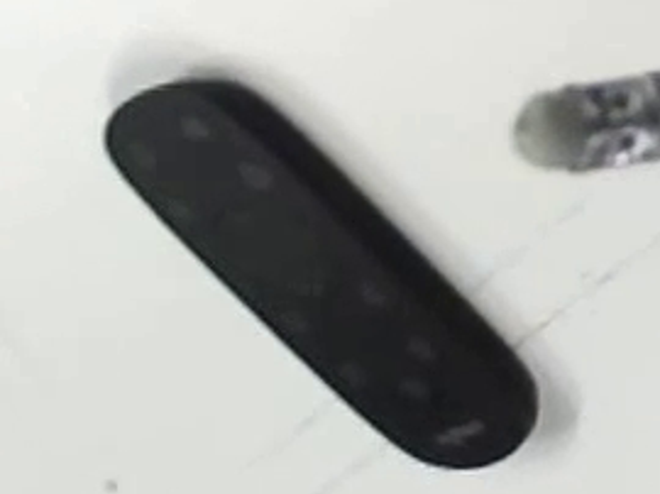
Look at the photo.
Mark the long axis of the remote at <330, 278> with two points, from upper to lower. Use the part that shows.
<144, 90> and <505, 455>
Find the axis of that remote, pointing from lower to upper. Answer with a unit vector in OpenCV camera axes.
x=-0.63, y=-0.76, z=-0.15
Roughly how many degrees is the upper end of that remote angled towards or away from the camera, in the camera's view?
towards the camera by 10°
